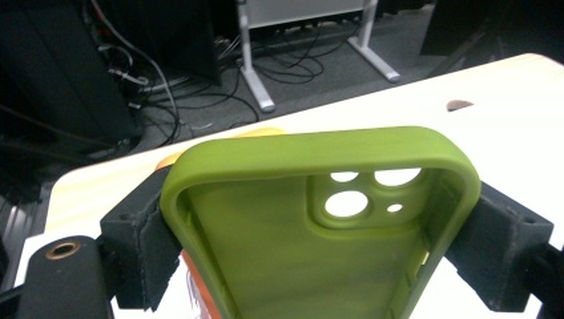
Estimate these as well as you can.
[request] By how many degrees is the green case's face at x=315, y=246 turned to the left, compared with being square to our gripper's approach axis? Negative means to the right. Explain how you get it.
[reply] Normal (right, down, forward): [0.03, 0.59, -0.81]
Fingers: [0.00, -0.30, 0.95]
Result: -2
